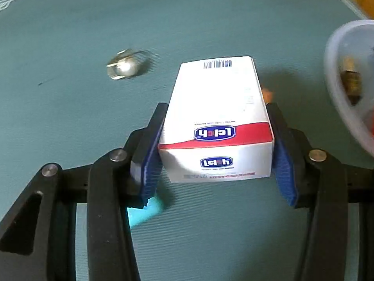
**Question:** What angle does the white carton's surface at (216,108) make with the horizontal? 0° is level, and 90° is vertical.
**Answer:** 19 degrees

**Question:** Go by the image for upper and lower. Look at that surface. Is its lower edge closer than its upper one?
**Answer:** Yep

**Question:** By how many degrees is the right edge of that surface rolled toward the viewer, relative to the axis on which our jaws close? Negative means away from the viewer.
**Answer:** 4

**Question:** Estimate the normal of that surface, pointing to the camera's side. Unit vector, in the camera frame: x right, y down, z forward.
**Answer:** [-0.13, -0.69, -0.71]

